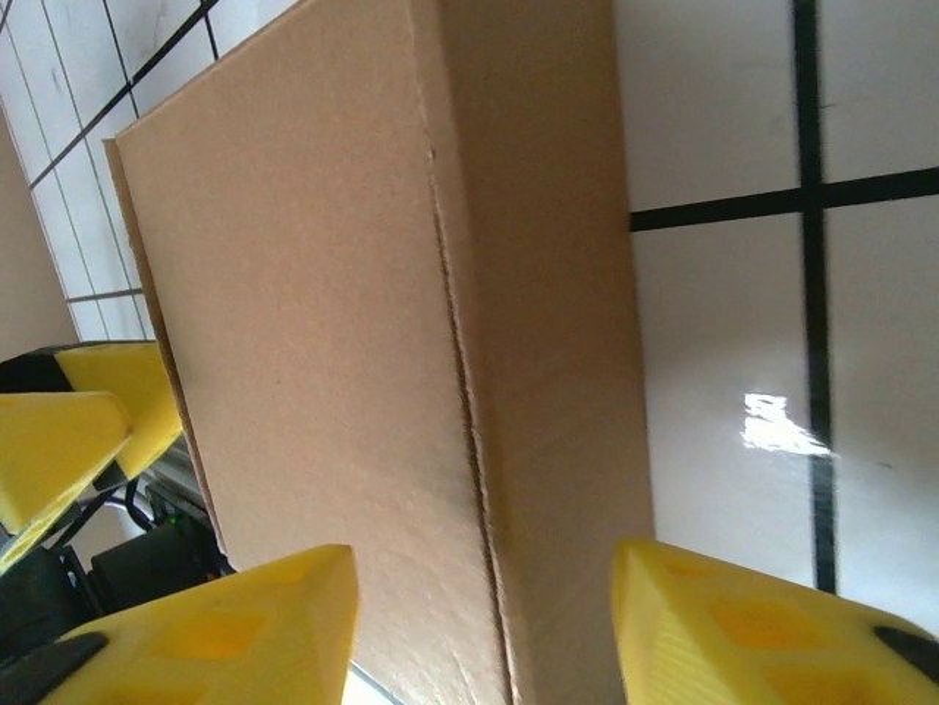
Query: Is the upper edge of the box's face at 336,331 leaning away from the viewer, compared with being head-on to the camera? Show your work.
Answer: Normal (right, down, forward): (-0.69, 0.26, -0.67)
Result: Nope
